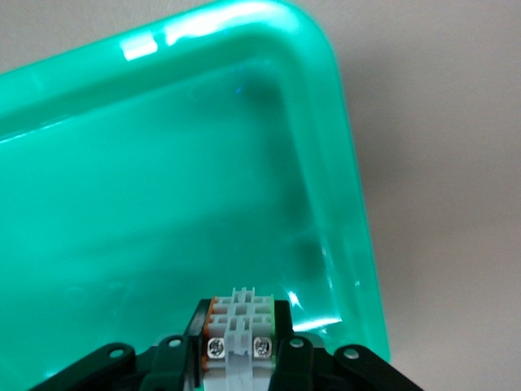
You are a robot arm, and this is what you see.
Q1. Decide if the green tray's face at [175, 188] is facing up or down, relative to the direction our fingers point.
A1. Down

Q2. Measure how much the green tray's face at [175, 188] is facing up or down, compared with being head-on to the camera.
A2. Down by 25°

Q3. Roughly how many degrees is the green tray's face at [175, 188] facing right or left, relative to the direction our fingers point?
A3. Right by 2°

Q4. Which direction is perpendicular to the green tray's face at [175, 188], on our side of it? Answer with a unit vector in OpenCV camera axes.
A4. x=0.03, y=0.43, z=-0.90

